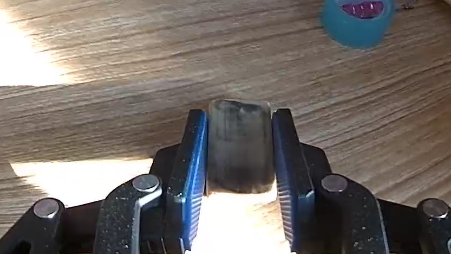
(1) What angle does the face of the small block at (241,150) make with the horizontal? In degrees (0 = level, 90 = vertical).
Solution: 7°
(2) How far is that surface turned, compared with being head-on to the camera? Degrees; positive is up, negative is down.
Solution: 16
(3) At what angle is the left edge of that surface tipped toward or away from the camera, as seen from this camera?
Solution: 3° toward
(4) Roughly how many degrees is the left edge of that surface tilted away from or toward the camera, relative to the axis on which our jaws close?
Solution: 2° toward
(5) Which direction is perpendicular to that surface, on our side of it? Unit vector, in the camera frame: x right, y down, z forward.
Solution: [0.00, -0.34, -0.94]
